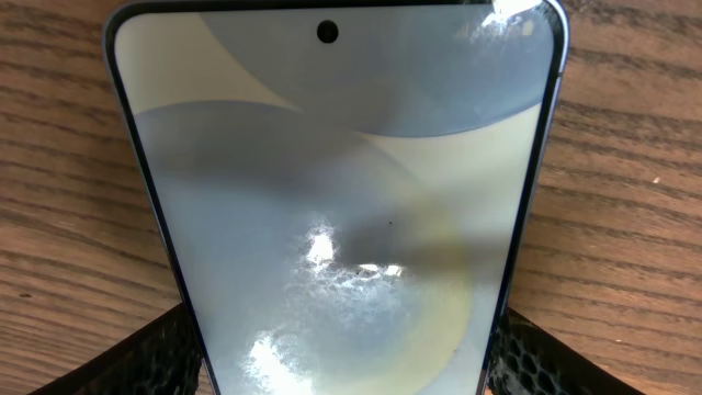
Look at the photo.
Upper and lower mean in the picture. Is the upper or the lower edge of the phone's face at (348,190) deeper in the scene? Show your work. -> Normal (right, down, forward): [-0.02, 0.44, -0.90]
Result: Lower
